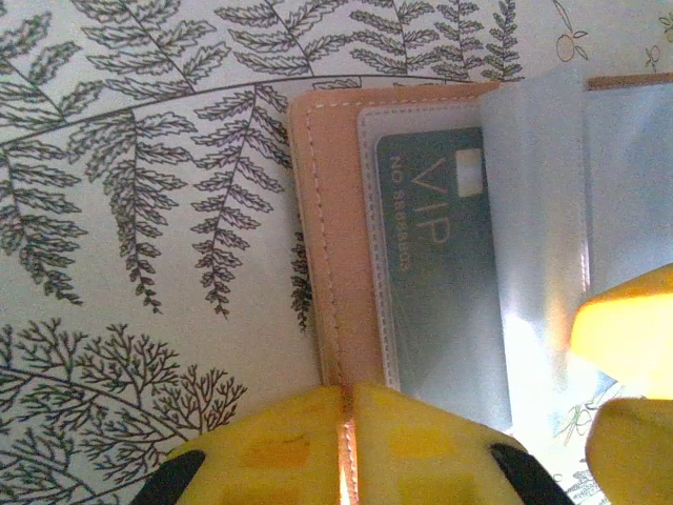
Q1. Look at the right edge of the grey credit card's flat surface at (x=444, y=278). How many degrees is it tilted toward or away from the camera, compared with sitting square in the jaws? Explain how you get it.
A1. Normal (right, down, forward): [0.44, 0.13, -0.89]
Line between the fingertips: [1.00, -0.02, -0.02]
Result: away from the camera by 27 degrees

